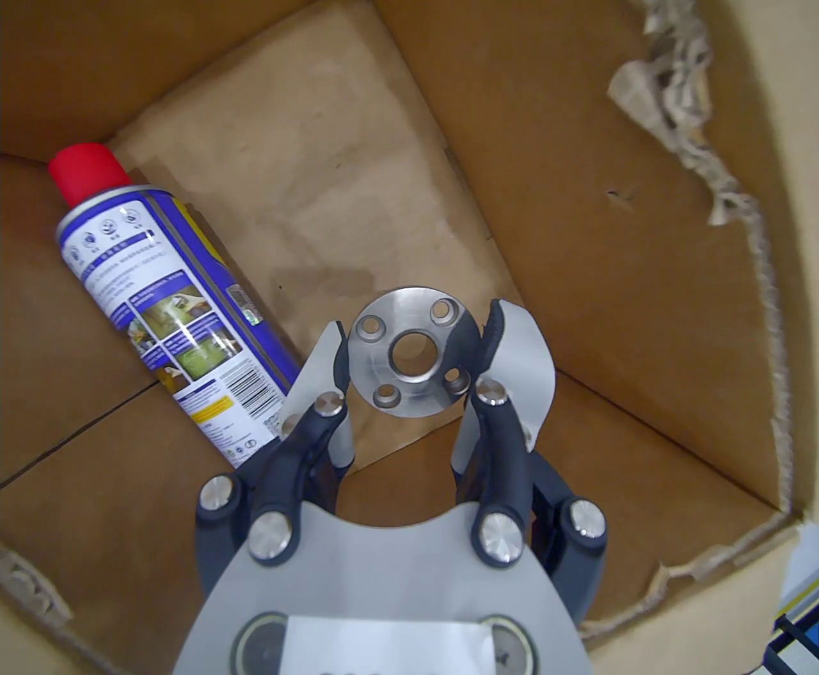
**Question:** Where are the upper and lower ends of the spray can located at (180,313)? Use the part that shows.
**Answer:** (72,146) and (272,440)

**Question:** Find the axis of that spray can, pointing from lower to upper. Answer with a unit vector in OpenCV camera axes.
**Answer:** x=-0.49, y=-0.84, z=-0.24

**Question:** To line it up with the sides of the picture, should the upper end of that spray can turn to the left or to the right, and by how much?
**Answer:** turn it 34 degrees right

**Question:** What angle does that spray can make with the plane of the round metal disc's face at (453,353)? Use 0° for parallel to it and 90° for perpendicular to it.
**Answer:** 0 degrees

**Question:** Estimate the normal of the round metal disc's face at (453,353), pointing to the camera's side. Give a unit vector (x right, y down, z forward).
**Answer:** x=0.06, y=0.24, z=-0.97

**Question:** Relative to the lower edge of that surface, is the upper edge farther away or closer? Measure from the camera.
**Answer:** closer

